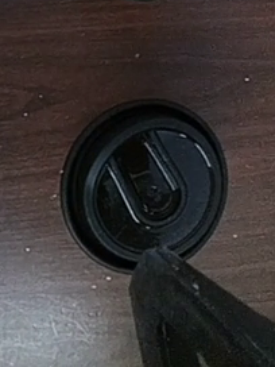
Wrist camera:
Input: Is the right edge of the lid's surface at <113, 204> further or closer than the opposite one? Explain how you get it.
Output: Normal (right, down, forward): [0.23, 0.09, -0.97]
Result: further
